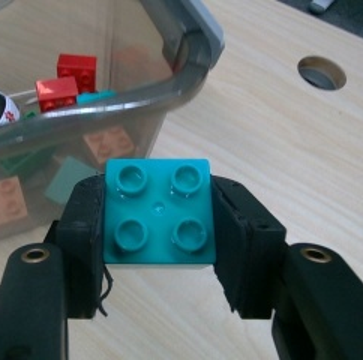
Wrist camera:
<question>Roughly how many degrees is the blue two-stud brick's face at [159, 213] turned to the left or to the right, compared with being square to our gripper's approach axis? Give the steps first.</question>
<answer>Normal (right, down, forward): x=0.12, y=-0.38, z=-0.92
Fingers: x=-0.16, y=-0.31, z=0.94
Result: Left by 3 degrees.</answer>
